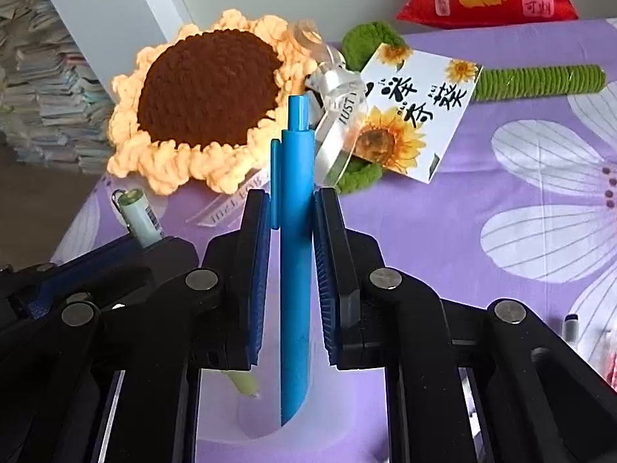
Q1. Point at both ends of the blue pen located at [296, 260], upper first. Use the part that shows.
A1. [298, 95] and [293, 423]

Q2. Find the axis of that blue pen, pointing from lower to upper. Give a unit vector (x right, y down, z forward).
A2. (0.02, -0.94, -0.34)

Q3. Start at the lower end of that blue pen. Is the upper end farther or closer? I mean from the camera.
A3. closer

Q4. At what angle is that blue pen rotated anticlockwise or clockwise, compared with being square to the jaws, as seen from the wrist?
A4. 0 degrees

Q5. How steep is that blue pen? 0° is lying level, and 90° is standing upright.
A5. 49 degrees

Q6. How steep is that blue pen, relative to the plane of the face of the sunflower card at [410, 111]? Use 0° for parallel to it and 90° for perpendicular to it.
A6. 43 degrees

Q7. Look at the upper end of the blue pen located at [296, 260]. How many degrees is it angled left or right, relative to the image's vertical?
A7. 1 degree right

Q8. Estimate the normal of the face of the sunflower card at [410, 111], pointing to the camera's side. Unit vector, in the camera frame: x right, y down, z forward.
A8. (-0.25, -0.41, -0.88)

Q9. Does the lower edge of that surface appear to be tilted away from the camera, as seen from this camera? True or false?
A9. false

